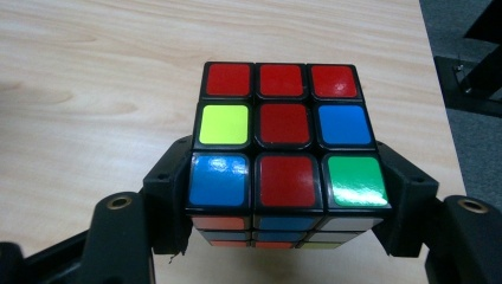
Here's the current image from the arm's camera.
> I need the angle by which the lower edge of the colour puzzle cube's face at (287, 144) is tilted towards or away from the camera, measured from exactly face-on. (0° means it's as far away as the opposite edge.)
28 degrees towards.
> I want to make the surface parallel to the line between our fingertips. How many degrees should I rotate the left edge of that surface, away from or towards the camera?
Turn it 1 degree towards the camera.
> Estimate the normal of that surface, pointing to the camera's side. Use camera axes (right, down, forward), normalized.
(-0.01, -0.47, -0.88)
